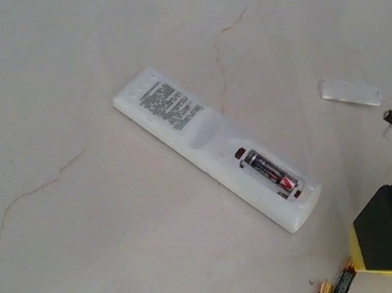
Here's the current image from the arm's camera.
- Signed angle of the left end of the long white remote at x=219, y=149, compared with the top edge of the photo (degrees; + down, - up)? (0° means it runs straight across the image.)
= -35
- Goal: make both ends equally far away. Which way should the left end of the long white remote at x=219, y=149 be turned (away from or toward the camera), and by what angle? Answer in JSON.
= {"turn": "toward", "degrees": 8}
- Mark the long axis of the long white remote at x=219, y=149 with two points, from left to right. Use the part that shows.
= x=125, y=82 and x=310, y=214
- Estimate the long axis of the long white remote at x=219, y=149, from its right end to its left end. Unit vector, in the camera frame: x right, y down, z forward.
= (-0.80, -0.57, 0.18)
